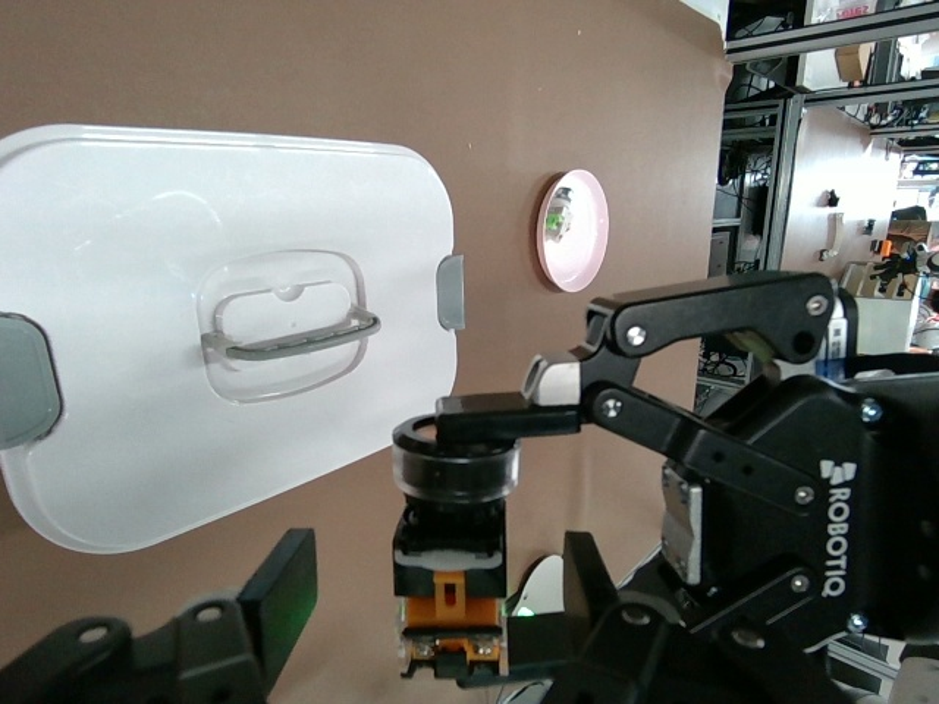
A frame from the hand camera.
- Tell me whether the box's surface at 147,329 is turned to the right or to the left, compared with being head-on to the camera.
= right
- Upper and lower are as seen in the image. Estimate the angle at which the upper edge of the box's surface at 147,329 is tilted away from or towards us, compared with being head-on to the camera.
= towards by 8°
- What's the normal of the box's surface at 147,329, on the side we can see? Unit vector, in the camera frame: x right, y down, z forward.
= (0.75, 0.15, -0.64)
